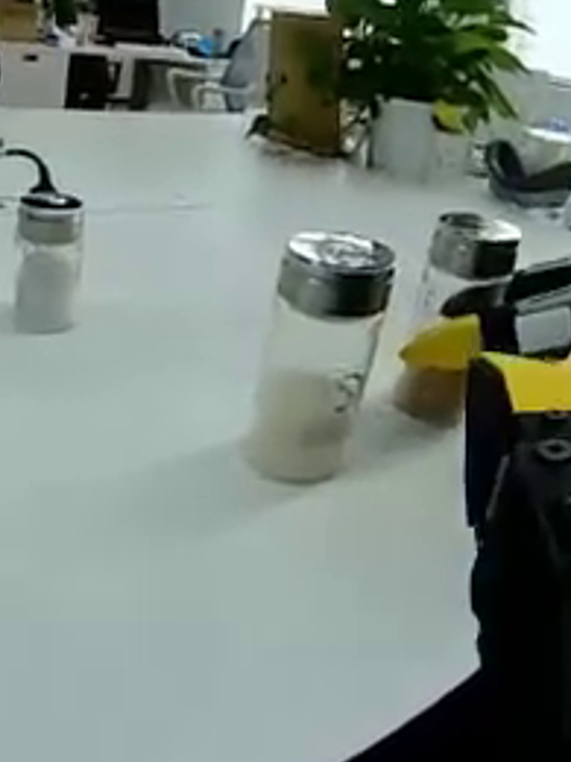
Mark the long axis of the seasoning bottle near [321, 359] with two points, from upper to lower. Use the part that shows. [351, 235] and [285, 480]
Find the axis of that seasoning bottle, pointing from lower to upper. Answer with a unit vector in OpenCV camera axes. [0.19, -0.84, -0.50]
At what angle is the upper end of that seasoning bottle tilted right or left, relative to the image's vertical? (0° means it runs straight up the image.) 15 degrees right
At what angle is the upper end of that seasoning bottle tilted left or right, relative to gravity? 0 degrees
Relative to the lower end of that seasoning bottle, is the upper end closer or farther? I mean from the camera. Closer
